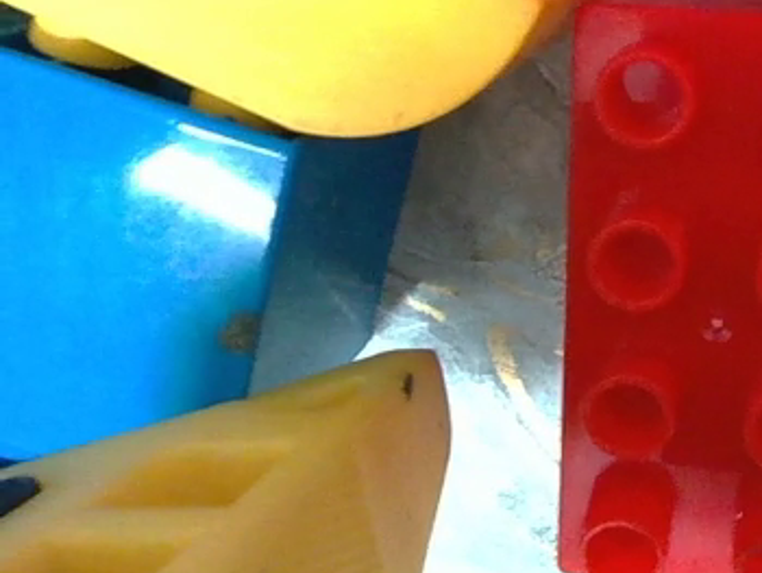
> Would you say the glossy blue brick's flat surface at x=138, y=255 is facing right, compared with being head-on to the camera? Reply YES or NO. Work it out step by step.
Normal (right, down, forward): x=-0.36, y=0.41, z=-0.84
Result: NO
